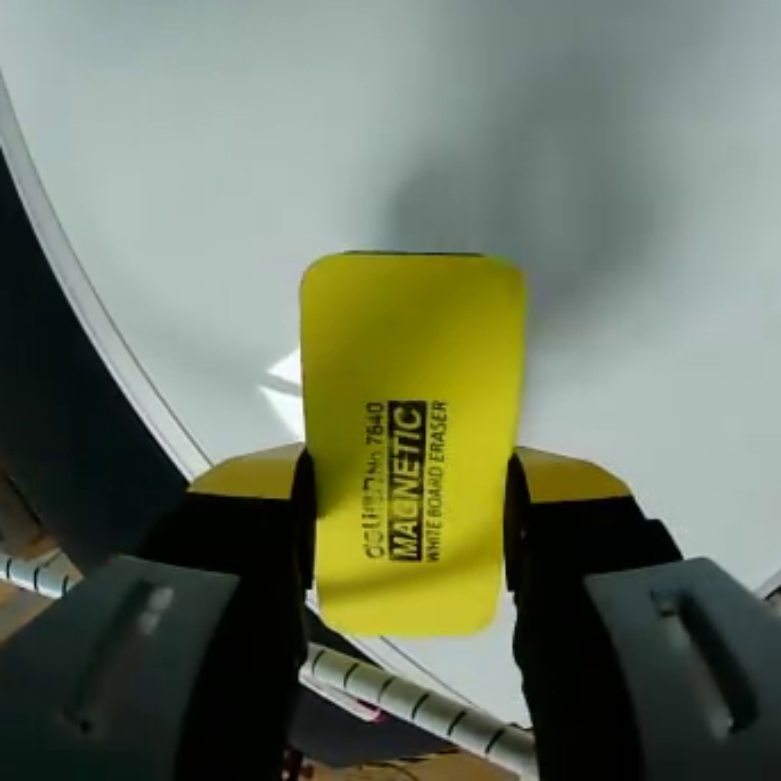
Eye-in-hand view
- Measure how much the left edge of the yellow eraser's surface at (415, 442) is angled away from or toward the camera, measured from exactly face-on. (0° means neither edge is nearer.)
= 0°
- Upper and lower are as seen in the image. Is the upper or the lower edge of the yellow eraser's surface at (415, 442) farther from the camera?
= the lower edge
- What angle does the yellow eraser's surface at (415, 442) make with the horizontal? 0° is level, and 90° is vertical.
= 4°
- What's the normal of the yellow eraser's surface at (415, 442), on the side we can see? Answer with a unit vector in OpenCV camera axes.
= [-0.05, 0.30, -0.95]
